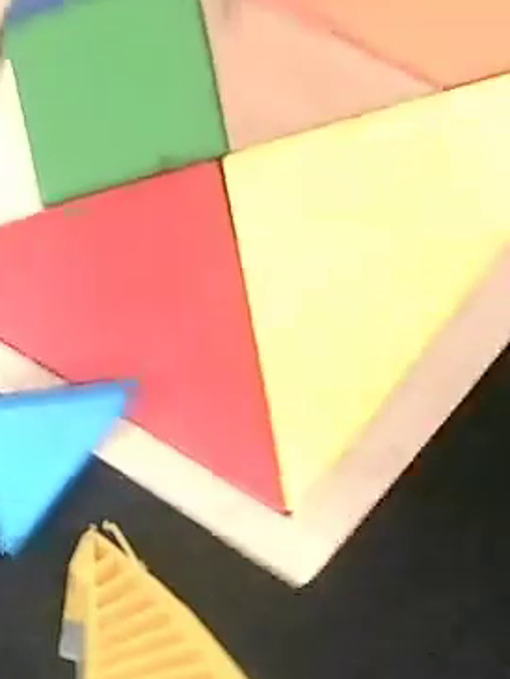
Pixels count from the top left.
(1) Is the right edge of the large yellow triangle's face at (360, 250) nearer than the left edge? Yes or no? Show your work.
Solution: Normal (right, down, forward): [0.09, 0.06, -0.99]
Result: no
